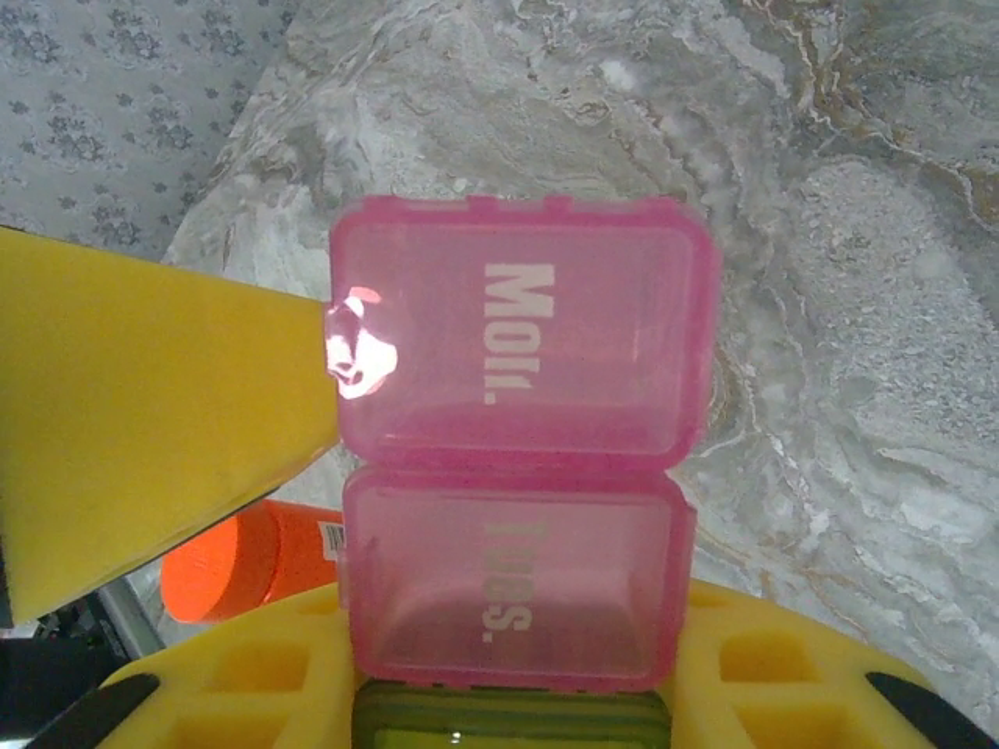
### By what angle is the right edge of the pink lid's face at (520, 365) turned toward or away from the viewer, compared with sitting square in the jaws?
1° toward

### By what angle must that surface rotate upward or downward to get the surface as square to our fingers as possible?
turn it 1° down

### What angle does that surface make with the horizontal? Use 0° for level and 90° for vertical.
54°

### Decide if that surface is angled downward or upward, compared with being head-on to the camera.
down

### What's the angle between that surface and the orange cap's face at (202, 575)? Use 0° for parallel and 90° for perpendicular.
50°

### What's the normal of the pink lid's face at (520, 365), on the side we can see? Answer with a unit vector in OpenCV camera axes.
[-0.02, 0.42, -0.91]

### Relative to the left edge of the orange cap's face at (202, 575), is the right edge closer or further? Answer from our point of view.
closer

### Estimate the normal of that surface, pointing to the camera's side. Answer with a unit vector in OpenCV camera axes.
[-0.52, -0.26, -0.82]

